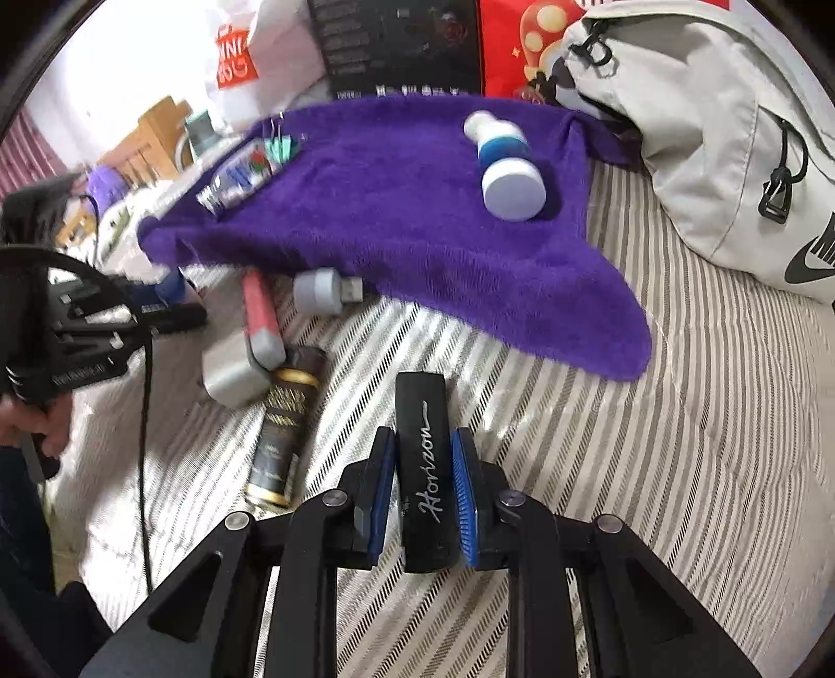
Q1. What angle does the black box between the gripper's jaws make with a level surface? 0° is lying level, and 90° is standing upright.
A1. 2°.

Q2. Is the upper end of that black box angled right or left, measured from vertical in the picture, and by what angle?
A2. Left by 4°.

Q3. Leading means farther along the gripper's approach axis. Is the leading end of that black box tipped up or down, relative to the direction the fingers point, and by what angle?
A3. Up by 45°.

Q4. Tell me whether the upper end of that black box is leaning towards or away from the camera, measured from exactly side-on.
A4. Away from the camera.

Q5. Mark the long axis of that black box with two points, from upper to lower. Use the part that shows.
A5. (x=419, y=371) and (x=433, y=571)

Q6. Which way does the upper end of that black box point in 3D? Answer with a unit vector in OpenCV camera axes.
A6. x=-0.06, y=-0.84, z=0.54

